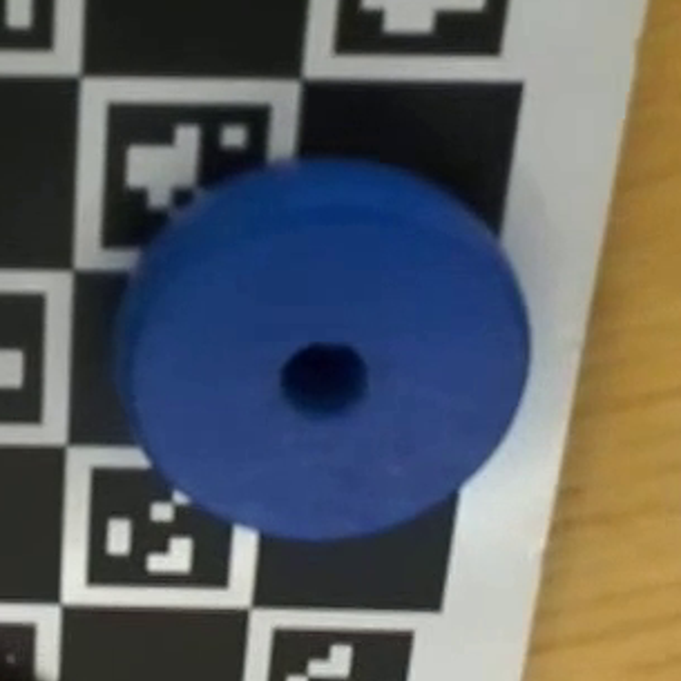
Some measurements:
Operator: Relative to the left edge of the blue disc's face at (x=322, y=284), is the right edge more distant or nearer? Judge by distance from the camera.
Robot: More distant
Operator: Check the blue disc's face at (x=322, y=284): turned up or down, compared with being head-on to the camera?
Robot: Down
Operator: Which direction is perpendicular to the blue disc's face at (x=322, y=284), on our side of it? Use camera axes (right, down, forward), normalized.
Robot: (0.16, 0.47, -0.87)
